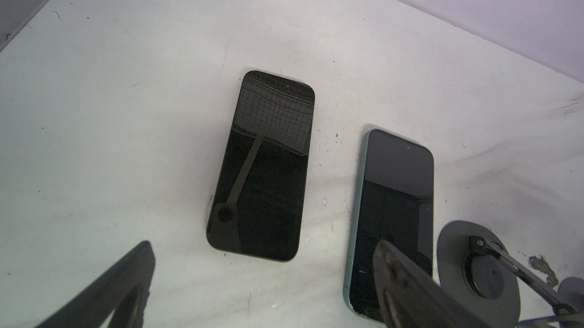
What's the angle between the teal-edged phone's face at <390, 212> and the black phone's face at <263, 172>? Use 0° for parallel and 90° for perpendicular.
2 degrees
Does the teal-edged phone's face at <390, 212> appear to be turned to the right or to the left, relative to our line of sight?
to the right
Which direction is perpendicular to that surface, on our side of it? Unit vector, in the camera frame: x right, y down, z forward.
[0.29, -0.20, -0.94]
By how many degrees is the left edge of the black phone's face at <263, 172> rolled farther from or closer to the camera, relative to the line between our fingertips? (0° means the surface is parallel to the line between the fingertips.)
11 degrees closer to the camera
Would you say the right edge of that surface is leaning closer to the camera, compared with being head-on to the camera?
no
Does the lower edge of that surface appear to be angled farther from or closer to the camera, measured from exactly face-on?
closer to the camera
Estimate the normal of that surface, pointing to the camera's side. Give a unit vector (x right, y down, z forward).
[0.32, -0.19, -0.93]
